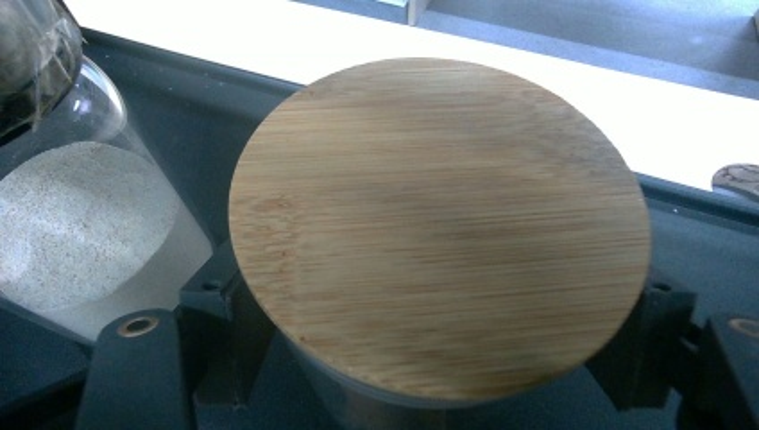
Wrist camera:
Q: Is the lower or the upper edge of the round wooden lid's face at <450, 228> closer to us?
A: The lower edge.
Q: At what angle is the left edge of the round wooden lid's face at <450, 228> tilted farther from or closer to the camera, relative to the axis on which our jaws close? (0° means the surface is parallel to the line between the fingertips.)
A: 1 deg farther from the camera.
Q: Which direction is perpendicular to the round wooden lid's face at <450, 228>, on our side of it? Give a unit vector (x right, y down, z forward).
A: (-0.01, -0.52, -0.85)
